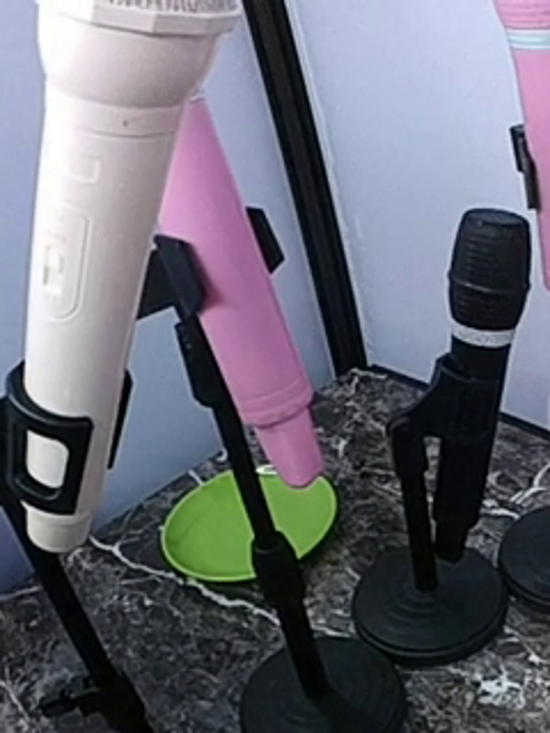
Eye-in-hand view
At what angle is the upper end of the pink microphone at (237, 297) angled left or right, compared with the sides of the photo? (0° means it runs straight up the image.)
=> 20° left
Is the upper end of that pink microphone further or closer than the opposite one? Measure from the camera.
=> Closer
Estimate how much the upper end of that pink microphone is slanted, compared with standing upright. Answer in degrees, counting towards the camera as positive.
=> -9
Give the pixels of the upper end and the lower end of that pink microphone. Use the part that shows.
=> (167, 109) and (305, 486)
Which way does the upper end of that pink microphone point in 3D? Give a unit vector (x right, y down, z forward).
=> [-0.32, -0.90, -0.30]
